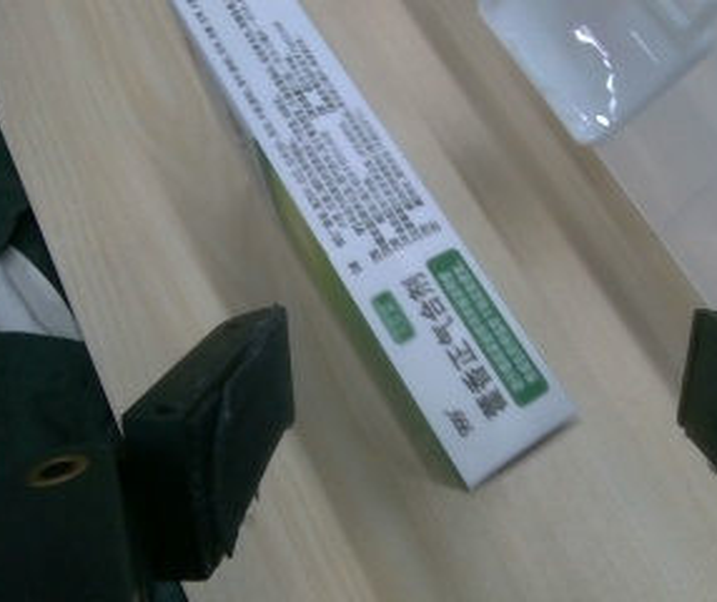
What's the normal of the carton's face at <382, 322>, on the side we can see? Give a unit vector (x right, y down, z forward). (-0.01, -0.28, -0.96)
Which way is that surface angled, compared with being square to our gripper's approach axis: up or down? up
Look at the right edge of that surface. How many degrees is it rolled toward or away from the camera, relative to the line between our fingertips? 7 degrees away
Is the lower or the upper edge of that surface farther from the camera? upper
